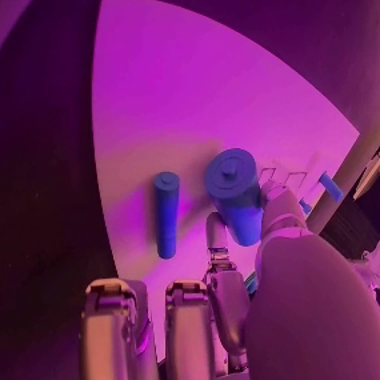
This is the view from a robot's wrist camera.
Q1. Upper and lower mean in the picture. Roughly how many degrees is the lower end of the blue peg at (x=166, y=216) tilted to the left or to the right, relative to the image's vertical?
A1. left by 1°

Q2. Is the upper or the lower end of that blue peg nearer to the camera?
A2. upper

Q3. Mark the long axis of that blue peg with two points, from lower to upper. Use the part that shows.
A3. (x=166, y=259) and (x=167, y=172)

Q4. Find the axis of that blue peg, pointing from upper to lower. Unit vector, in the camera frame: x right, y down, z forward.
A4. (-0.11, 0.82, 0.56)

